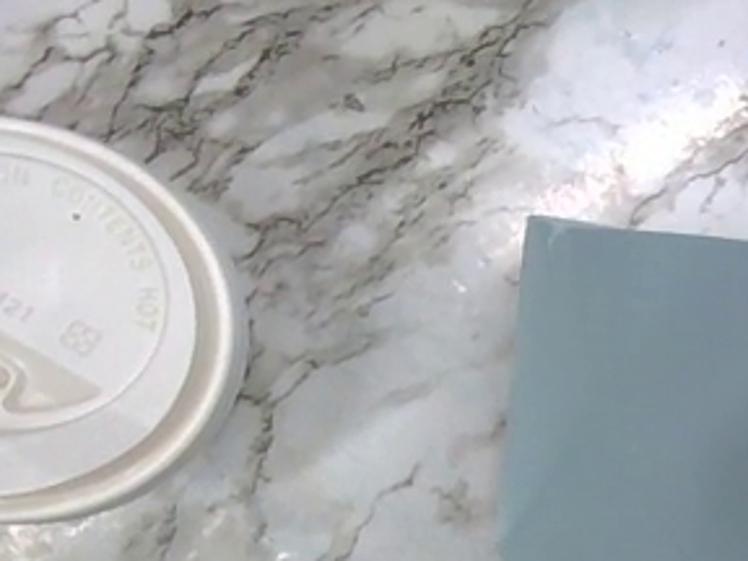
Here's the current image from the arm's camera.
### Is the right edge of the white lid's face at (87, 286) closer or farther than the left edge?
closer

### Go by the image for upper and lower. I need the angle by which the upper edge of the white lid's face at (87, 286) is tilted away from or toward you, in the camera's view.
away by 7°

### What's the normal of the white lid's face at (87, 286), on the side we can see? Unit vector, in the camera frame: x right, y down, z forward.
x=-0.09, y=-0.13, z=-0.99

